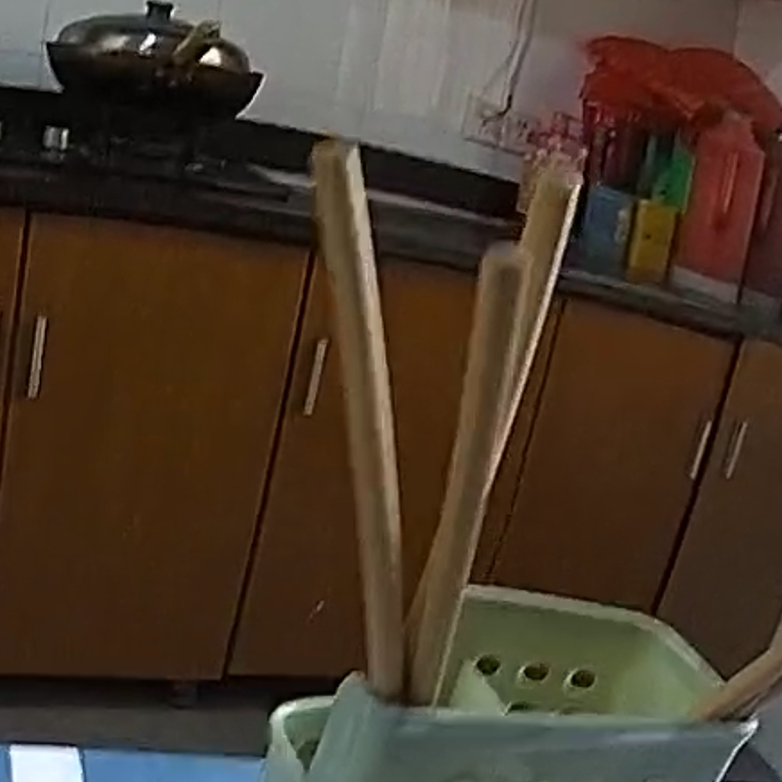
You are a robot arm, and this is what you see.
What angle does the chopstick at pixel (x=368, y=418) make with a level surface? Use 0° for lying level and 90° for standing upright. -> 65 degrees
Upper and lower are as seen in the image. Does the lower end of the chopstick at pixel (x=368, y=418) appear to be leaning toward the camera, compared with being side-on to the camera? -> no
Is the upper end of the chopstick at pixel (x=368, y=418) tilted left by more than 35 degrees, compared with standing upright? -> no
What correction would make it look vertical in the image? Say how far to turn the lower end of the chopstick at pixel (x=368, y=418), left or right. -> turn it 6 degrees left
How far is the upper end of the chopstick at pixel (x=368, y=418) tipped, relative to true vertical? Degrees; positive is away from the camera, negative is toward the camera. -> -19
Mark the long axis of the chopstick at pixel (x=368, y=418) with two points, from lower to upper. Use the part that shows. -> (x=388, y=700) and (x=329, y=139)
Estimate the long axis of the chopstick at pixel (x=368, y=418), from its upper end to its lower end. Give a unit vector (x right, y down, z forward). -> x=0.06, y=0.87, z=0.50
